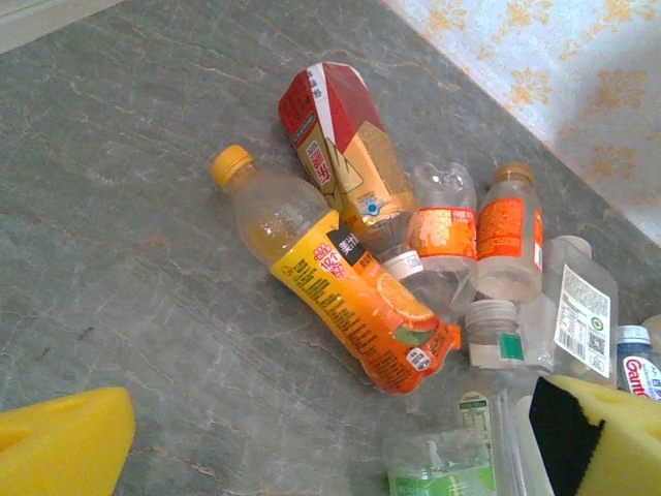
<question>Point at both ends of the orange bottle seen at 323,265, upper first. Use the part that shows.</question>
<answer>220,153 and 429,379</answer>
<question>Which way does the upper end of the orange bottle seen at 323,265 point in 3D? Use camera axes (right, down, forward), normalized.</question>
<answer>(-0.68, -0.73, 0.06)</answer>
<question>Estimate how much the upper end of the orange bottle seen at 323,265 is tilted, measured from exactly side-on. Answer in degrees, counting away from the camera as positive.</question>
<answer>3</answer>
